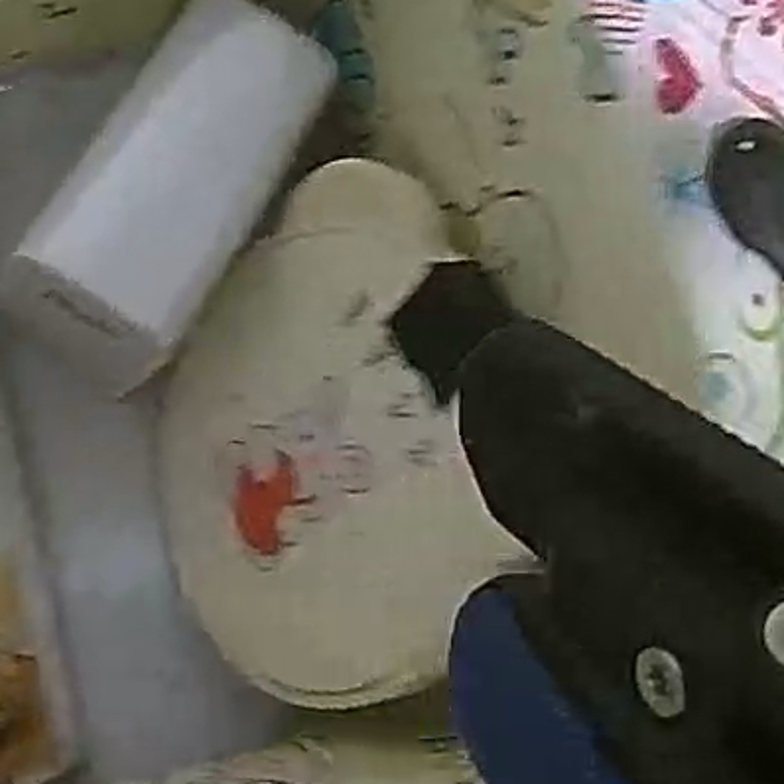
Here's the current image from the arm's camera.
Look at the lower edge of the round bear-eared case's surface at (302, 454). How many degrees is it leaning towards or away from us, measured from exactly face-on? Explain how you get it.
Normal (right, down, forward): x=-0.62, y=0.01, z=-0.79
Result: away by 3°

